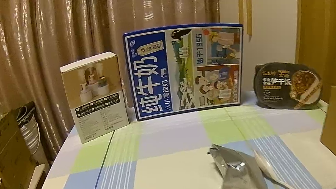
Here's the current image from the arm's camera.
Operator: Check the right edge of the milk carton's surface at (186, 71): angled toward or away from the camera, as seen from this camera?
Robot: Away from the camera
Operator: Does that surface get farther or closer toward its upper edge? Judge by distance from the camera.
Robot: Closer
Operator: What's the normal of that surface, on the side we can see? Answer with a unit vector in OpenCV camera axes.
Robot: x=0.11, y=0.30, z=-0.95
